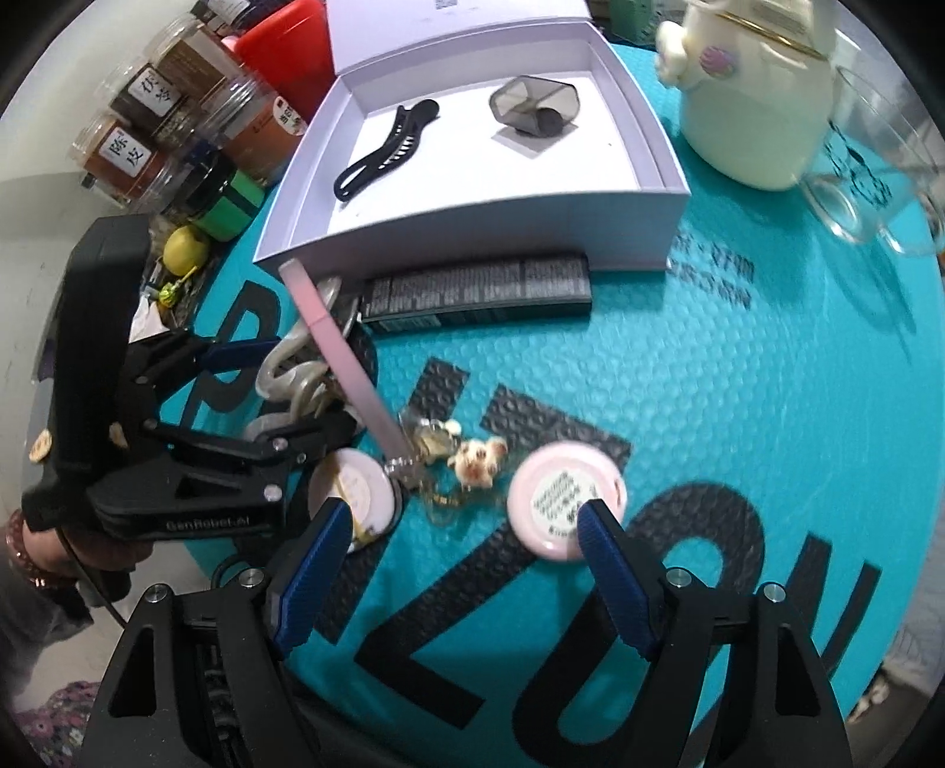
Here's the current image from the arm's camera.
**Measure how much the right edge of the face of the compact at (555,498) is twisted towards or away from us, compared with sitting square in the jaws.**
towards by 18°

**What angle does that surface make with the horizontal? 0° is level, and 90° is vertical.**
2°

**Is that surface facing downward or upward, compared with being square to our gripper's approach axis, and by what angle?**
up by 28°

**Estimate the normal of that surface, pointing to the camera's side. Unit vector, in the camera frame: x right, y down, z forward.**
(-0.28, -0.26, -0.92)

